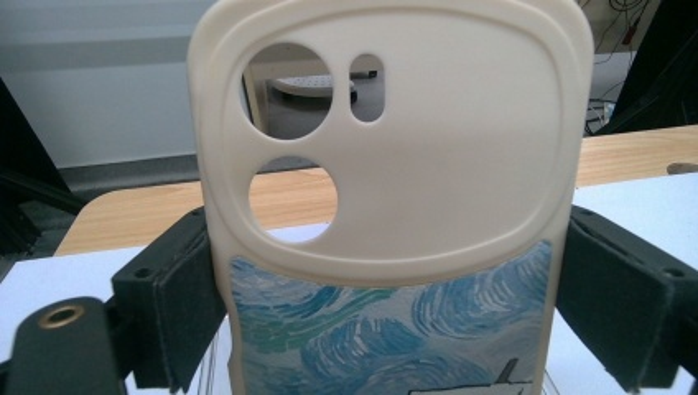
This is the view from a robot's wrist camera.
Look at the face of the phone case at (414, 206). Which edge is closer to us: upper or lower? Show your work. Normal (right, down, forward): (0.03, 0.24, -0.97)
Result: upper
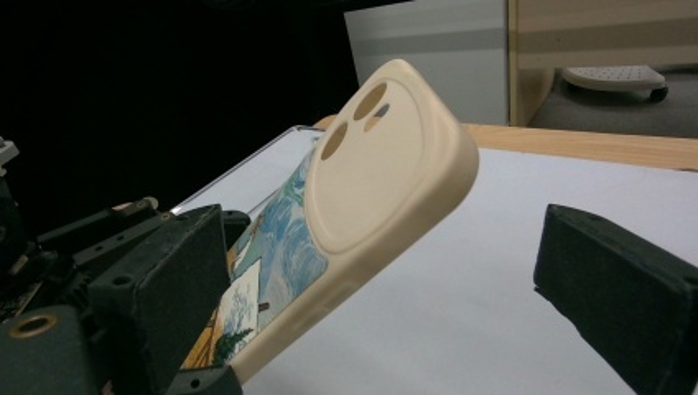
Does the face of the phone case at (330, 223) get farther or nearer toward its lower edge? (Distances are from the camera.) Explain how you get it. Normal (right, down, forward): (-0.75, -0.44, -0.50)
Result: nearer
